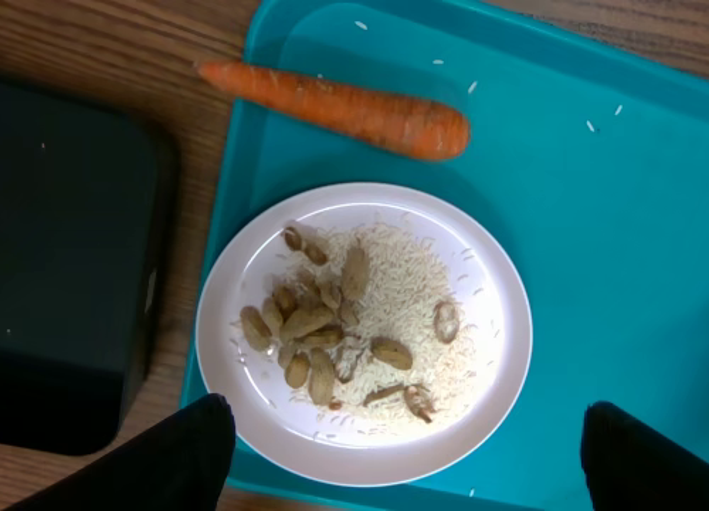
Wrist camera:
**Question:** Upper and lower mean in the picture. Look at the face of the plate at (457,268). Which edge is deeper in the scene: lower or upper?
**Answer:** Lower.

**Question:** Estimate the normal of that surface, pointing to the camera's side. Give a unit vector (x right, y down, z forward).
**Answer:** [-0.06, 0.27, -0.96]

